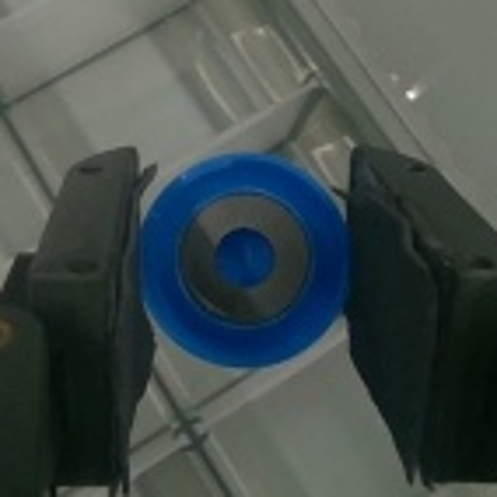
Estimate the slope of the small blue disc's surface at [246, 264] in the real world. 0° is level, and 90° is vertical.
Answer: 13°
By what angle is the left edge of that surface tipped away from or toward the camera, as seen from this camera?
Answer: 7° toward the camera
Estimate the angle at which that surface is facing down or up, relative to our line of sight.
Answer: 6° down
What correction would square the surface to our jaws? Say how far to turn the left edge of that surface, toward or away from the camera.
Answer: turn it 1° away from the camera
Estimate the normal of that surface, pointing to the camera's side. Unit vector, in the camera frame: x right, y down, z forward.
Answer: (0.12, 0.08, -0.99)
